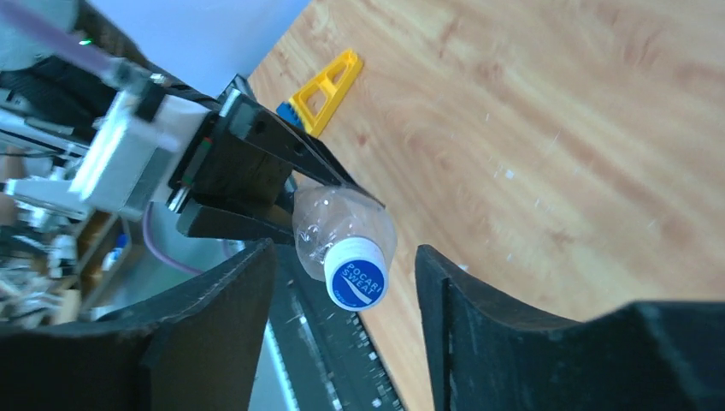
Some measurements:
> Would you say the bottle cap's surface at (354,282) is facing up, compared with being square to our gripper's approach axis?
yes
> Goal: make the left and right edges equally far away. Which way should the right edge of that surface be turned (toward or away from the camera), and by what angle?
turn it toward the camera by 7 deg
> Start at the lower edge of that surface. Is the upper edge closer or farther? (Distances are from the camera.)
closer
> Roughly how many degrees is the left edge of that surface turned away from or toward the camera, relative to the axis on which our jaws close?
toward by 8 deg
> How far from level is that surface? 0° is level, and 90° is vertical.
52 deg
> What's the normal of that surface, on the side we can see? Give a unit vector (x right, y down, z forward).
[0.13, 0.17, -0.98]
